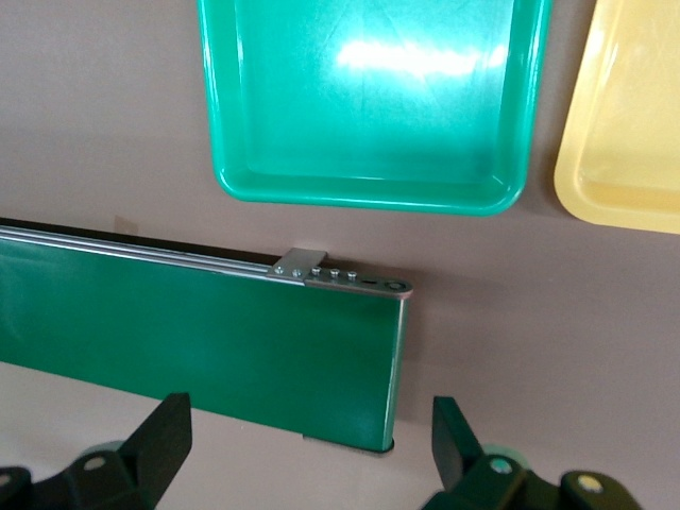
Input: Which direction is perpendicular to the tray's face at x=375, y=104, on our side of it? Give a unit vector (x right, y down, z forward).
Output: (-0.26, 0.33, -0.91)
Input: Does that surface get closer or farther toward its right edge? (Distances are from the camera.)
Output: Closer.
